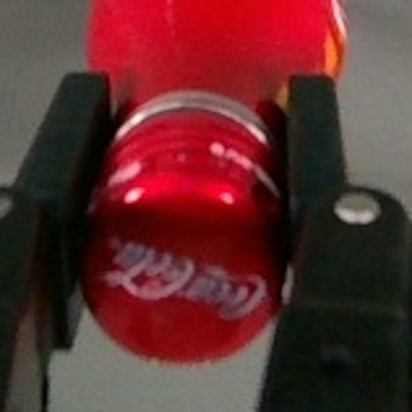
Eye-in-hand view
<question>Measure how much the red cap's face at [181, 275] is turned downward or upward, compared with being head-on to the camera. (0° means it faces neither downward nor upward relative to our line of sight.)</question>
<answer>down by 31 degrees</answer>
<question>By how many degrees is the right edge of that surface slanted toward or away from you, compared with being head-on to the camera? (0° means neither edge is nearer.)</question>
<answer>toward by 1 degree</answer>
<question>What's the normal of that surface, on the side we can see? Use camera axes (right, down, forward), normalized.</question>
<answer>[0.00, 0.47, -0.88]</answer>
